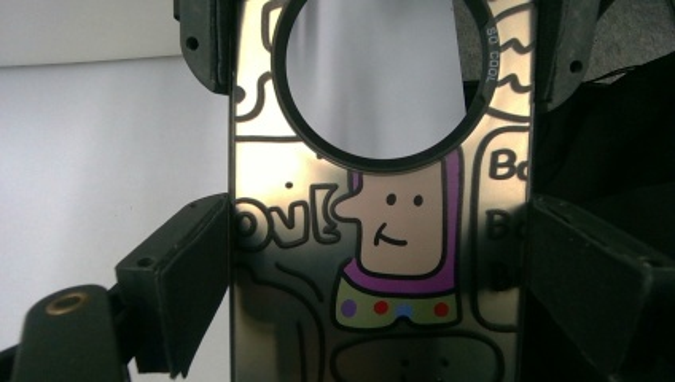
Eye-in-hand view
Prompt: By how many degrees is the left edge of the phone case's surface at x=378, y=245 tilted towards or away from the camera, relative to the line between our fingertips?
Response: Away from the camera by 2°

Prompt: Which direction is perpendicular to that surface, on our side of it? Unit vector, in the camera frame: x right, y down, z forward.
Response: x=-0.04, y=0.05, z=-1.00

